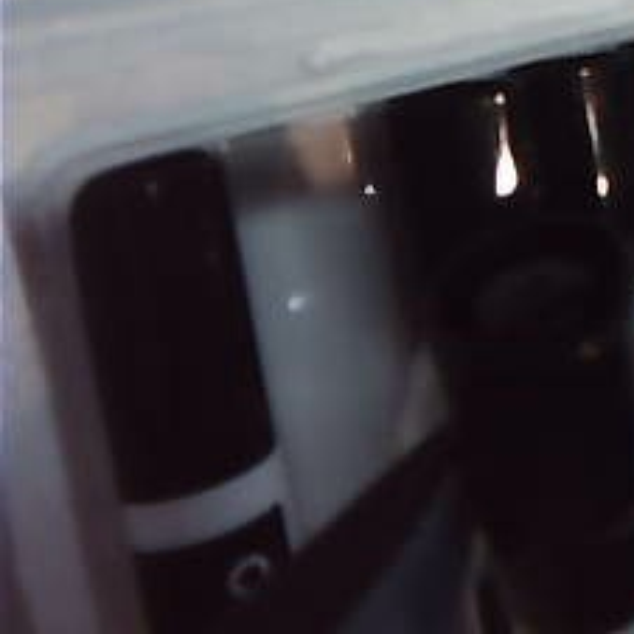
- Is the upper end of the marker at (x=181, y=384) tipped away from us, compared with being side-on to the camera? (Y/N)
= N
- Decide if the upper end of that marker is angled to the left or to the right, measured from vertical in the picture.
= To the left
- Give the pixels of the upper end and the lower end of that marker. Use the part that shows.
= (x=139, y=159) and (x=227, y=619)
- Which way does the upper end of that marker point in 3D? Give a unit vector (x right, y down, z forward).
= [-0.21, -0.95, -0.22]
